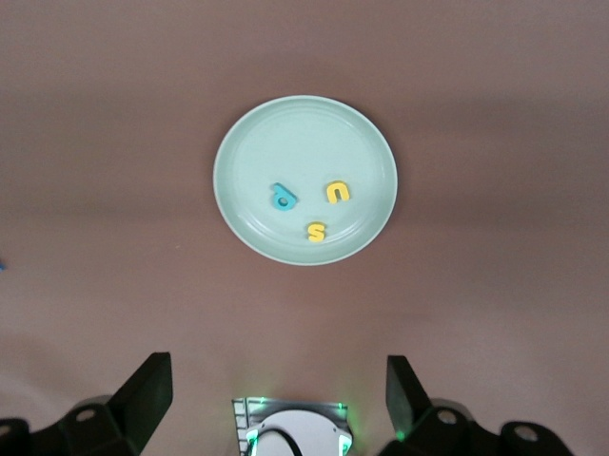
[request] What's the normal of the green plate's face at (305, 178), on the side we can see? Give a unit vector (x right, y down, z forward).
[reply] x=-0.07, y=0.49, z=-0.87
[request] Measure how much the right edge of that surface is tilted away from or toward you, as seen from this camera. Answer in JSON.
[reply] {"direction": "toward", "degrees": 4}
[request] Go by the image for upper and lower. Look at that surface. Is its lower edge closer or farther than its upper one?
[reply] Farther
